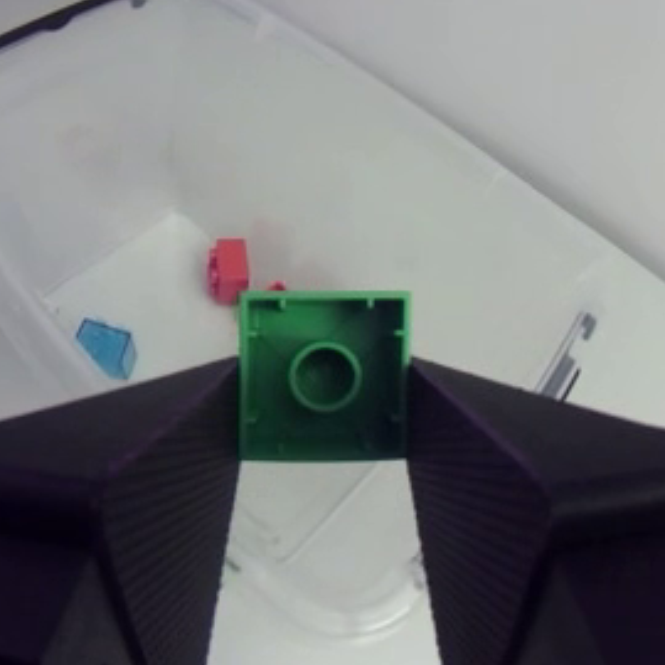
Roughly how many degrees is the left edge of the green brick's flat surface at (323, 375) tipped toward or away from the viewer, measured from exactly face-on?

Toward by 3 deg.

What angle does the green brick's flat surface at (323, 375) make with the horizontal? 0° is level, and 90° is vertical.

28 deg.

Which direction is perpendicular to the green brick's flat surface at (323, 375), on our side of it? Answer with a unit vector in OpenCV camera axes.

x=0.07, y=-0.01, z=-1.00

